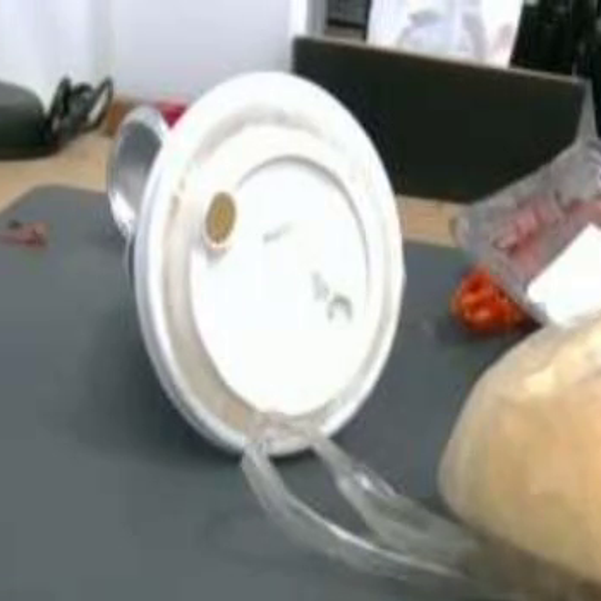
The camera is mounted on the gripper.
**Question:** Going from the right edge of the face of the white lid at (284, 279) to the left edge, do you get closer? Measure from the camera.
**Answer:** yes

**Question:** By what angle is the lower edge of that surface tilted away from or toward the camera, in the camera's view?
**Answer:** 5 degrees toward

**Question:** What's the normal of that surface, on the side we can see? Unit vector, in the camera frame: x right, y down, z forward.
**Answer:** (0.39, -0.07, -0.92)

